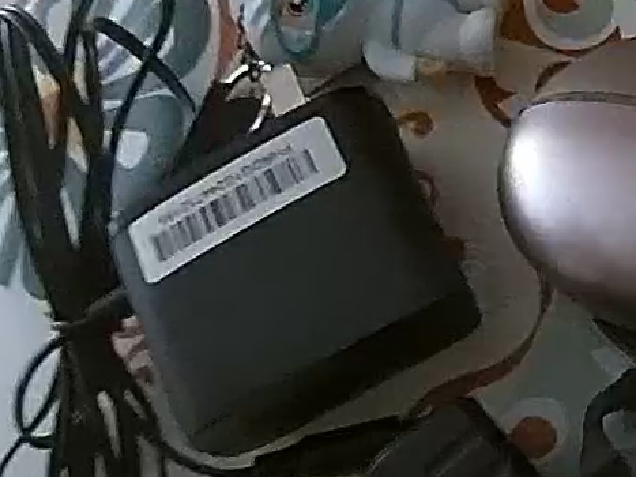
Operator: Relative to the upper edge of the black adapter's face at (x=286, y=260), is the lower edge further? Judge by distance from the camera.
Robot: no
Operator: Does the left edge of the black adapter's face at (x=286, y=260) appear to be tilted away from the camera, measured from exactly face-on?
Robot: yes
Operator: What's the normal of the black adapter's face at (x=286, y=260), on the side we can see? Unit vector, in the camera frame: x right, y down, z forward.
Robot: x=-0.29, y=-0.29, z=-0.91
